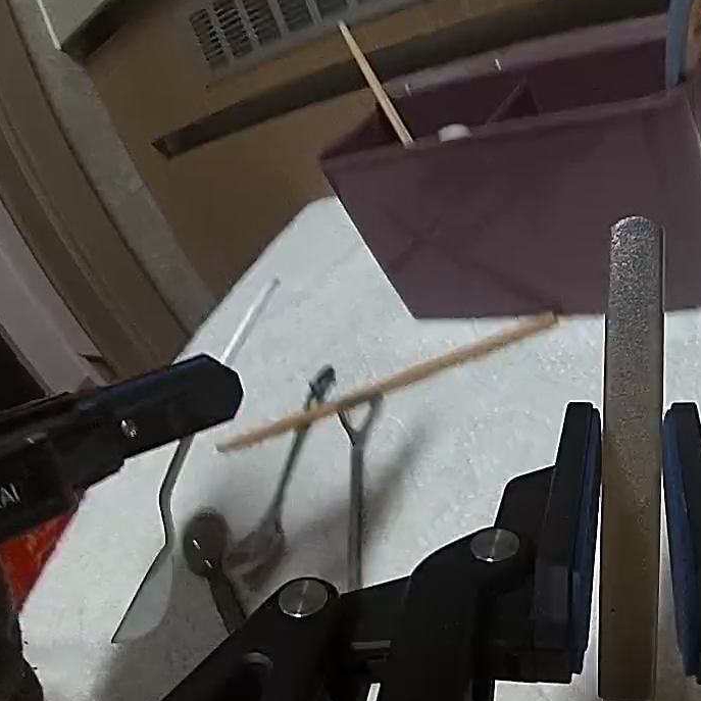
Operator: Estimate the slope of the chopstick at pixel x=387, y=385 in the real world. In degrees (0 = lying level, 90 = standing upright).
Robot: 1 deg
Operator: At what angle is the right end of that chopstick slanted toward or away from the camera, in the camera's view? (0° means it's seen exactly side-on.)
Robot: Toward the camera by 20 deg
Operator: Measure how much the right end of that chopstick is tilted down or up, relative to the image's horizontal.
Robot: Up by 22 deg
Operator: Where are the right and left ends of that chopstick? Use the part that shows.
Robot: x=557, y=316 and x=218, y=451
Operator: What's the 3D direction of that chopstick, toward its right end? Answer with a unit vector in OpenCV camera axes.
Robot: (0.87, -0.36, -0.35)
